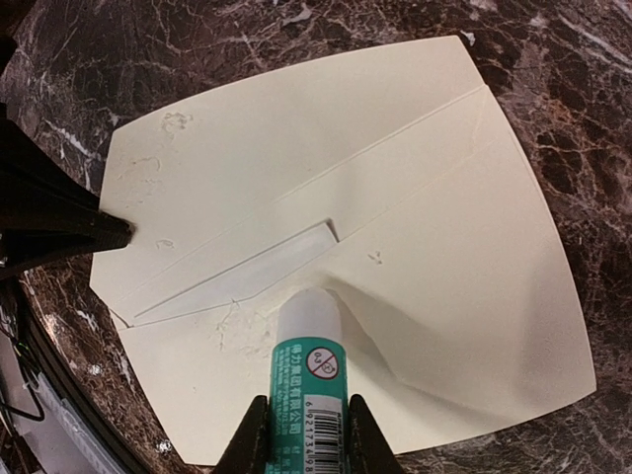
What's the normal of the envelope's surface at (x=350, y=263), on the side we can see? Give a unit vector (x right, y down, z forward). [-0.38, 0.13, -0.91]
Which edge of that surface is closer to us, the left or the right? The right edge.
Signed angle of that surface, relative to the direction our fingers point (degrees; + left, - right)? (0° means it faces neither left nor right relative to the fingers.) 25
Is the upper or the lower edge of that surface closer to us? The upper edge.
